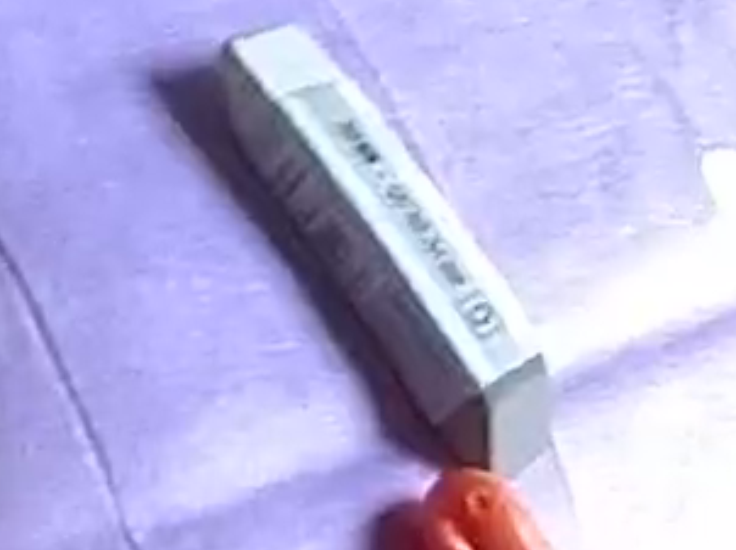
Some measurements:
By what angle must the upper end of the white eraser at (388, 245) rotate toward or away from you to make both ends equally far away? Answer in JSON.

{"turn": "toward", "degrees": 11}

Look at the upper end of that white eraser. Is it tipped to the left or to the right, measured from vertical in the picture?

Left

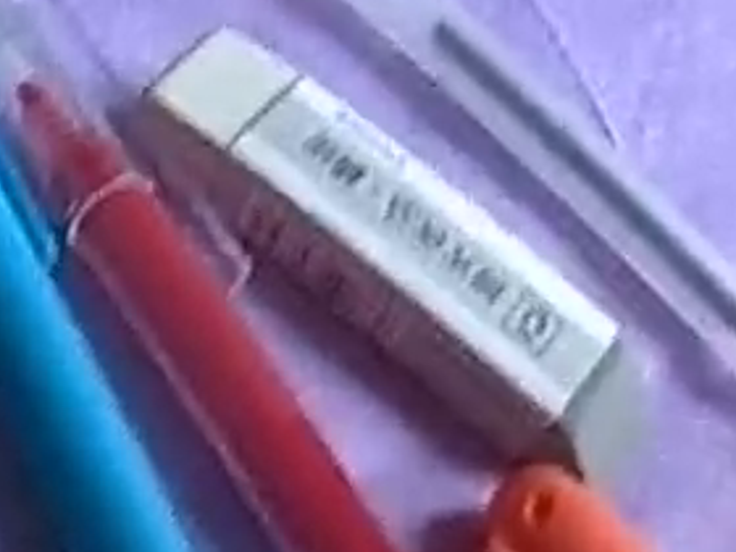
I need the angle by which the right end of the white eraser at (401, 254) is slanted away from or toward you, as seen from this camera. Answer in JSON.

{"direction": "toward", "degrees": 5}

